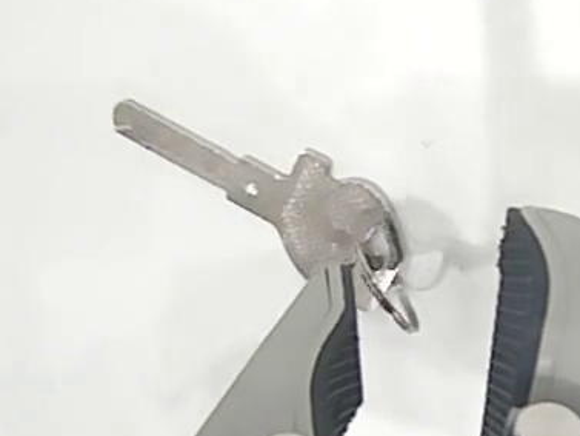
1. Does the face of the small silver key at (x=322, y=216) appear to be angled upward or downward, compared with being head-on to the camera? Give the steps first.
Normal (right, down, forward): [-0.43, 0.24, -0.87]
Result: downward
